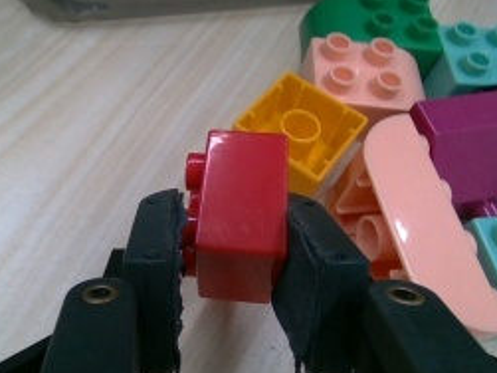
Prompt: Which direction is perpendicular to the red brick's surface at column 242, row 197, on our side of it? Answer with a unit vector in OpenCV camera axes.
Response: (0.09, -0.48, -0.87)

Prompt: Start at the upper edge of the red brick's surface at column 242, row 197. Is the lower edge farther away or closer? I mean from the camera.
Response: Closer.

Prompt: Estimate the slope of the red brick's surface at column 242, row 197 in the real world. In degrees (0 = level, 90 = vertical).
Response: 6°.

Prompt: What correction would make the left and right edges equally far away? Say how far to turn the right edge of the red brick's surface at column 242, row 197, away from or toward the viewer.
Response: Turn it toward the viewer by 5°.

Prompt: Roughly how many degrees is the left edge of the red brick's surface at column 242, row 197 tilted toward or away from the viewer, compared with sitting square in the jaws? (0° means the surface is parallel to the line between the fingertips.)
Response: Away from the viewer by 2°.

